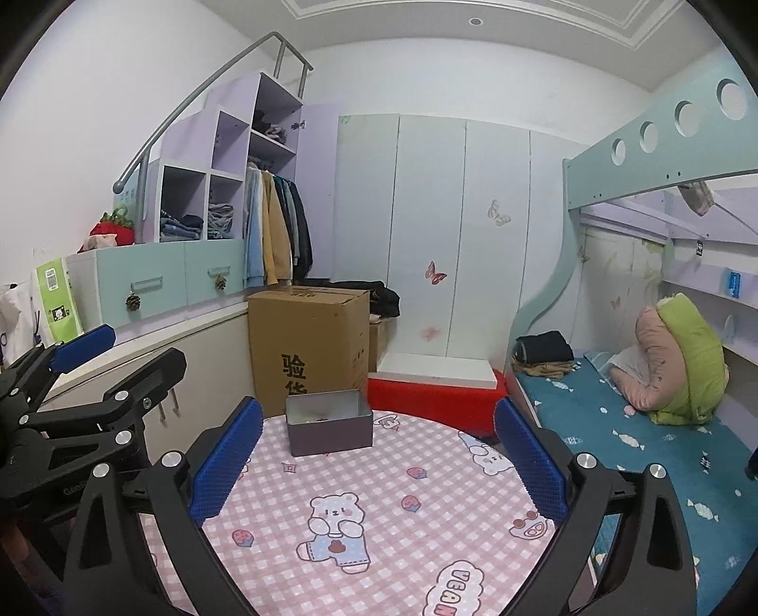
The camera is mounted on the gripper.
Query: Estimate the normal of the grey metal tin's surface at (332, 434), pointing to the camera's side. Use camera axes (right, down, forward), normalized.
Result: (0.33, 0.20, -0.92)
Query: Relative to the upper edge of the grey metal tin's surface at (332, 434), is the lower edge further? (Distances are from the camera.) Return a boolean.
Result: true
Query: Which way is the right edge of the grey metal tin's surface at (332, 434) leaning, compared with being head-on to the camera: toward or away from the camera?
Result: away from the camera
